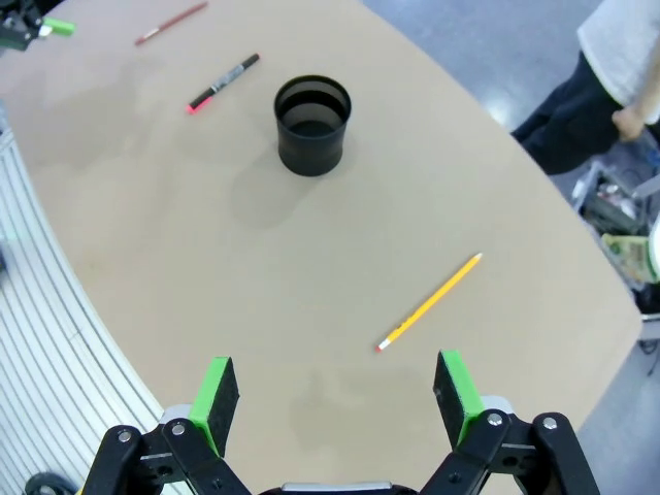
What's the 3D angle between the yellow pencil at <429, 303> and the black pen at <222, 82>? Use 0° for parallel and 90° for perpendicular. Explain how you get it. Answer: Ends: right <481, 253>; left <376, 350>
Axis, left to right (right, down, forward): [0.76, -0.62, 0.18]
Other ends: right <258, 55>; left <187, 111>
Other axis, left to right: [0.67, -0.71, 0.20]
Result: 8°
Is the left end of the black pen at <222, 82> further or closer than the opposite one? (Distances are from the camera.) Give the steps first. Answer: Ends: left <187, 111>; right <258, 55>
Axis, right to left (right, down, forward): [-0.67, 0.71, -0.20]
Result: closer
